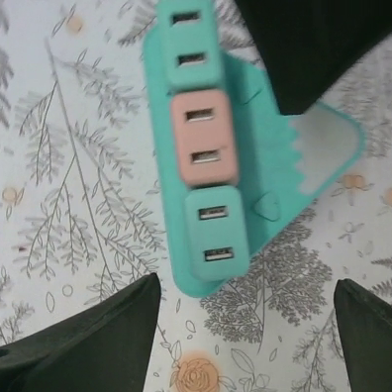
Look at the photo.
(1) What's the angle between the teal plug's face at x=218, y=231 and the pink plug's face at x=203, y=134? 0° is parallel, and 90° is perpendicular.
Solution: 4 degrees
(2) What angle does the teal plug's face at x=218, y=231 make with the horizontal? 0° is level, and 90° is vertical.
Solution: 13 degrees
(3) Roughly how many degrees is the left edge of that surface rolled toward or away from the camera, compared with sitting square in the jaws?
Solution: 3 degrees toward
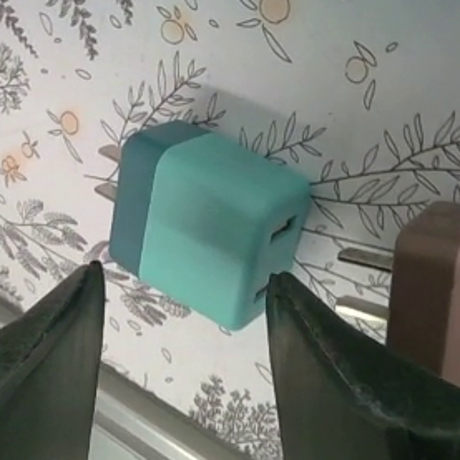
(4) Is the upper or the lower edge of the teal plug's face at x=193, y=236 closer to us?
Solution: Upper
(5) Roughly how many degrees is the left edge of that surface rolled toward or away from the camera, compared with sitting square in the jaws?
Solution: 35 degrees away
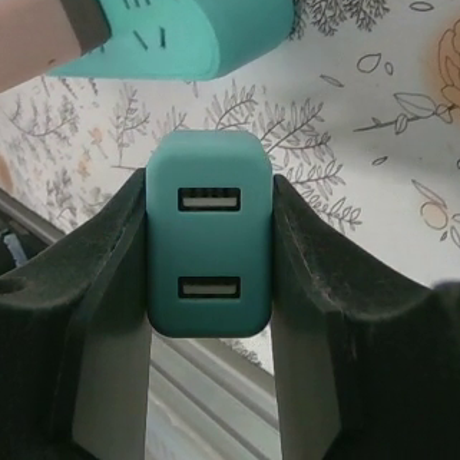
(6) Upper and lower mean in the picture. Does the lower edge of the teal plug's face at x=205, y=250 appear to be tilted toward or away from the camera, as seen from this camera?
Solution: Away
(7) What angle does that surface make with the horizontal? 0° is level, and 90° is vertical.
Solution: 54 degrees
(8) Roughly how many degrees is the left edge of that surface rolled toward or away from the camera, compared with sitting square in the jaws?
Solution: 1 degree away
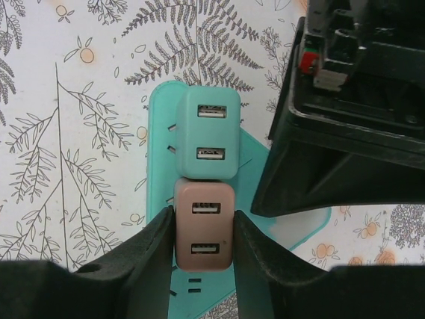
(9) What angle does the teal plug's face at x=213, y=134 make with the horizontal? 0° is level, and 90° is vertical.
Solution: 17 degrees
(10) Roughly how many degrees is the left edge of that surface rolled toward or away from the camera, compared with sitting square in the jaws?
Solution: 6 degrees toward
